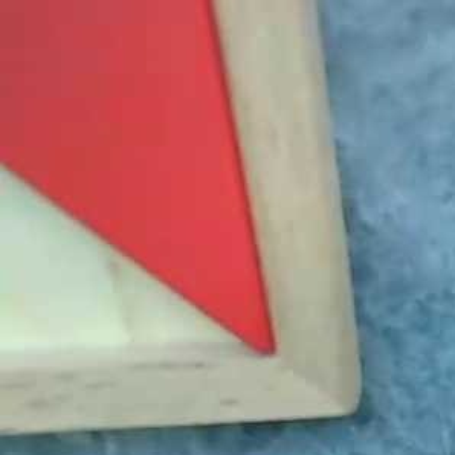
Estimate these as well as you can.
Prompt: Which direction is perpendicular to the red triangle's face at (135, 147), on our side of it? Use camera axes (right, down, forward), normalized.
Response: [-0.27, 0.24, -0.93]

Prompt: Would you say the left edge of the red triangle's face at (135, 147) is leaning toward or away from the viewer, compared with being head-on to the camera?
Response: Away from the viewer.

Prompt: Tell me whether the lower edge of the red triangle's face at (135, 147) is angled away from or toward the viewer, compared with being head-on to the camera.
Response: Away from the viewer.

